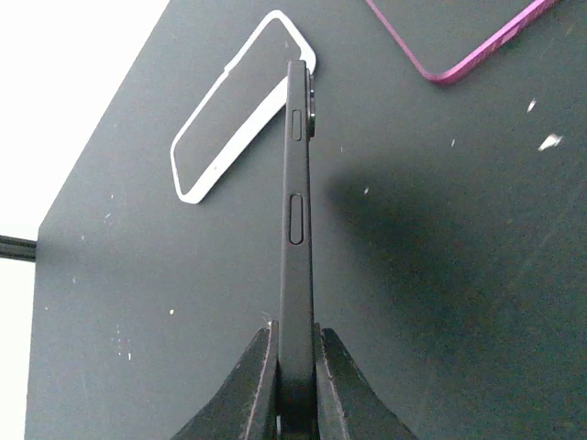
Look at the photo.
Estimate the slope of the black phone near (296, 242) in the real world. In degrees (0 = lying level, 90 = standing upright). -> 15°.
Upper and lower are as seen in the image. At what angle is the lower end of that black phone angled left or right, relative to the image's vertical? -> Left by 1°.
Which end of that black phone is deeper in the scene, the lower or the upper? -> The upper end.
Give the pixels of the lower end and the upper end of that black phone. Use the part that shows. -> (294, 432) and (299, 60)
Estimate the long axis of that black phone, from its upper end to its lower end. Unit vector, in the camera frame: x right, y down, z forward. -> (-0.02, 0.80, -0.61)
